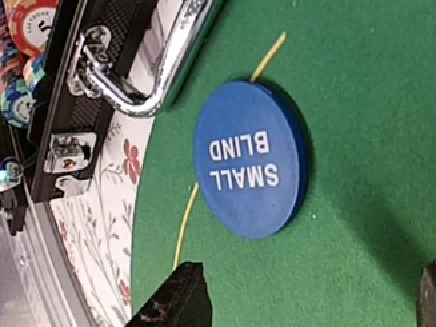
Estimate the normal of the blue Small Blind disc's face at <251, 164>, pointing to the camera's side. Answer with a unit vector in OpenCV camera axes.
[-0.78, 0.11, -0.61]
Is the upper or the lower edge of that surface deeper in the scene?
The lower edge.
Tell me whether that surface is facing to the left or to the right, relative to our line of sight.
To the left.
